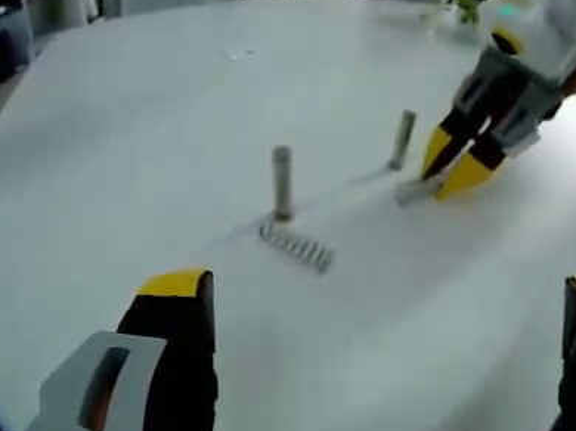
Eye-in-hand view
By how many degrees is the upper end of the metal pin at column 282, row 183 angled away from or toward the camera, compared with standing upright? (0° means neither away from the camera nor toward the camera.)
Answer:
0°
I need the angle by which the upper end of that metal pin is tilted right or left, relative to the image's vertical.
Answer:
3° left
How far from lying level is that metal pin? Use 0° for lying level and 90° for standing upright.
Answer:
90°
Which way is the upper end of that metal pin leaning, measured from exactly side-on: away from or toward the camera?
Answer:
toward
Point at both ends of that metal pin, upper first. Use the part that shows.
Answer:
column 281, row 146 and column 285, row 220
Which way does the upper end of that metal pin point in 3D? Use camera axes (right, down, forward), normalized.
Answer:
[-0.03, -0.68, -0.73]
